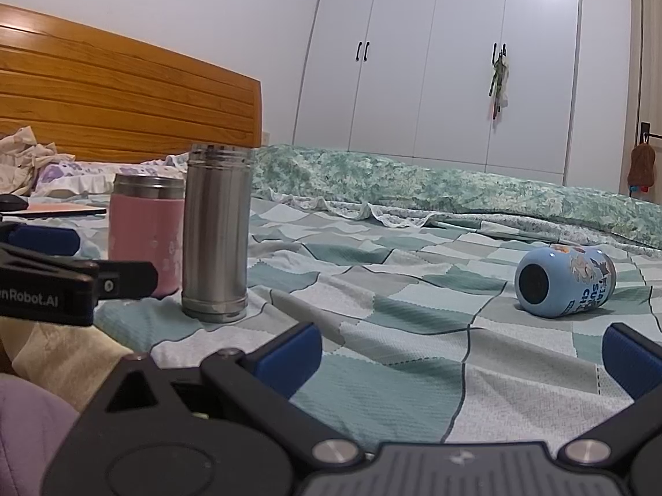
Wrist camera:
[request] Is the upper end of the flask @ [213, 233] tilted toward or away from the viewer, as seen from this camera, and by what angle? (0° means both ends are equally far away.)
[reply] toward by 7 degrees
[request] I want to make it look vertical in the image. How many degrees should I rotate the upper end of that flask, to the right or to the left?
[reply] turn it left by 2 degrees
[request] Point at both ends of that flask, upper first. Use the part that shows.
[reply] [220, 145] and [214, 323]
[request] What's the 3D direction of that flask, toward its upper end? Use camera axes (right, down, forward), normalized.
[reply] [0.06, -0.99, -0.14]
